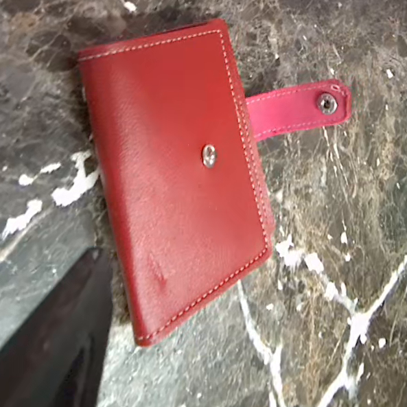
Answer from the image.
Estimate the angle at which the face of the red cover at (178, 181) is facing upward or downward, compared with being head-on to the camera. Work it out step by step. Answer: Normal (right, down, forward): x=0.58, y=0.11, z=-0.81
Result: 5 degrees downward
